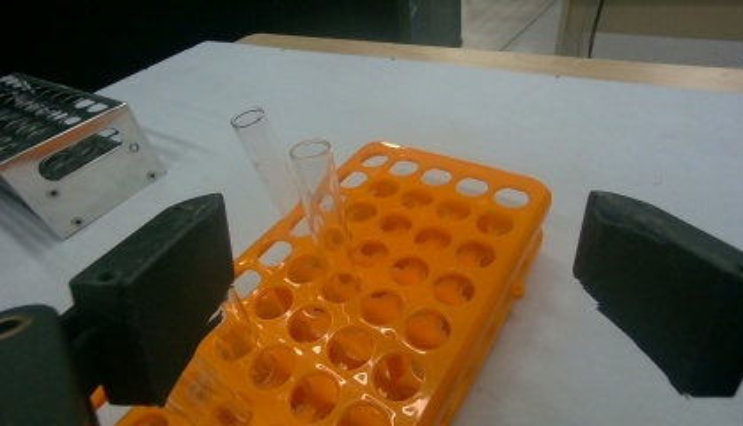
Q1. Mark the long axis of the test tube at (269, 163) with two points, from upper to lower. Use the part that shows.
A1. (243, 112) and (293, 211)

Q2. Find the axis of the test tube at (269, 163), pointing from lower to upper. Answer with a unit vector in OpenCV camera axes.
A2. x=-0.15, y=-0.62, z=-0.77

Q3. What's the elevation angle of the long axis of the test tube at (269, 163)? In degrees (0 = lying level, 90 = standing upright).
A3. 81°

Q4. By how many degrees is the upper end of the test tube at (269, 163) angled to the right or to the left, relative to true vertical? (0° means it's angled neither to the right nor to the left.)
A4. left by 4°

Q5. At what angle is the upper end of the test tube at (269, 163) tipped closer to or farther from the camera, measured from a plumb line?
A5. closer by 8°

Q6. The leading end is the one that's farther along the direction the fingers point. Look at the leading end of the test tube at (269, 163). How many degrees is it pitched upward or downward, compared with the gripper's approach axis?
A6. down by 56°

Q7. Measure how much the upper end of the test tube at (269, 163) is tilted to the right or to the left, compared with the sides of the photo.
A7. left by 27°

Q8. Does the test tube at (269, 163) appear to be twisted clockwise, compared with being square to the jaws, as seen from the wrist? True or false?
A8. false

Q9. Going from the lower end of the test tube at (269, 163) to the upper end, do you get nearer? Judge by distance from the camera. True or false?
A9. true

